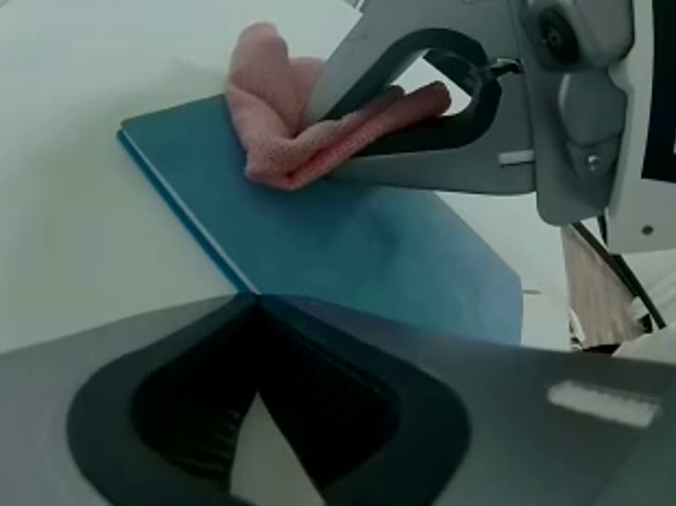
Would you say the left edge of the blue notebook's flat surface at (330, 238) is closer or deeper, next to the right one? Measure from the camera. closer
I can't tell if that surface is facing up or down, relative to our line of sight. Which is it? up
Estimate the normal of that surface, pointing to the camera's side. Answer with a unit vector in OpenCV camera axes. [0.57, -0.45, -0.69]
